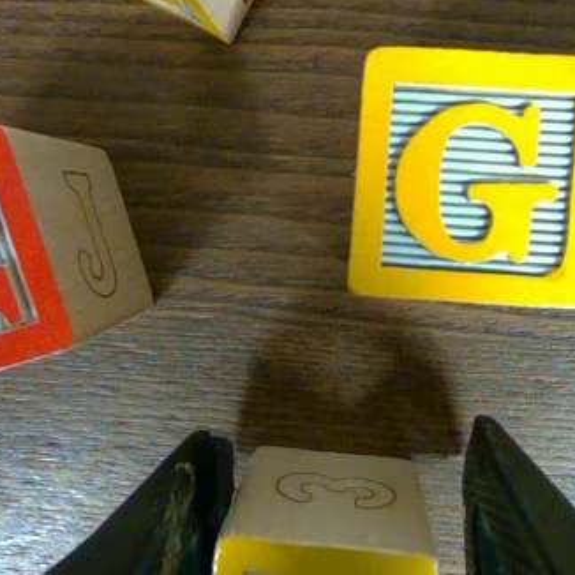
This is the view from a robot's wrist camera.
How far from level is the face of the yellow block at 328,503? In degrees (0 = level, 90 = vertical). 86 degrees
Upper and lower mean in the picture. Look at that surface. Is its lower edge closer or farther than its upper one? Closer
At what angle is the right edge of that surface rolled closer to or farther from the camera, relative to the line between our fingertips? 4 degrees farther from the camera
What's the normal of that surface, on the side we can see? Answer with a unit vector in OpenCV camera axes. x=0.07, y=-0.98, z=-0.20
